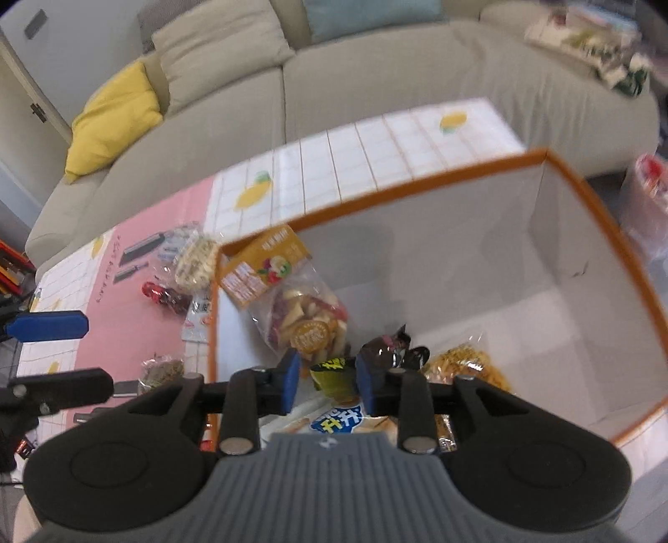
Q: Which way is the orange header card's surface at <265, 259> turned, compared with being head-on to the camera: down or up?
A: down
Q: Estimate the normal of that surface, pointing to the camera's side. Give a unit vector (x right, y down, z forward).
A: [0.34, 0.32, -0.89]
